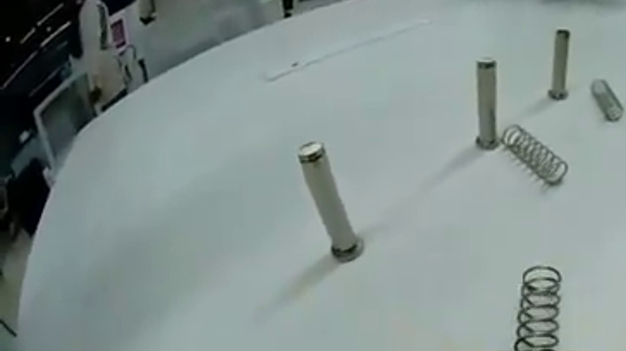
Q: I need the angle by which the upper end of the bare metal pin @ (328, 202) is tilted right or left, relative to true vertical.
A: 0°
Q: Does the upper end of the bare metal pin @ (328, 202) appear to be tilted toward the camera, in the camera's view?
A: Yes
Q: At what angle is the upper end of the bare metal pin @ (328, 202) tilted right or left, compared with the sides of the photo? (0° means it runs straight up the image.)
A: Left by 21°
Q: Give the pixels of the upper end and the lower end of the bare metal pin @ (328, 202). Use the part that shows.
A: (307, 143) and (352, 259)
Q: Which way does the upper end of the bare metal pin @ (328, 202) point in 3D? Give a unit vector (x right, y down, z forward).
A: x=-0.31, y=-0.79, z=-0.53
